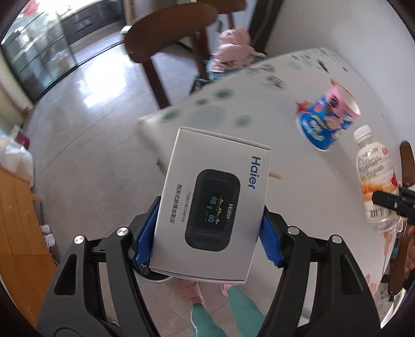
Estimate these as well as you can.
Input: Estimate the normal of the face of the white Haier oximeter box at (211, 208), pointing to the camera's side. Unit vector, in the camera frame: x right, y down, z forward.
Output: [0.11, -0.19, -0.98]
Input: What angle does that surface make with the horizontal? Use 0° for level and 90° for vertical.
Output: 9°
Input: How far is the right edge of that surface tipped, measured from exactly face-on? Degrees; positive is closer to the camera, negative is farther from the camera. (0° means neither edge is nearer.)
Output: -8
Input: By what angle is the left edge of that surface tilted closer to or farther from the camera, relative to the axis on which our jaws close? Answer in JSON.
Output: {"direction": "closer", "degrees": 6}
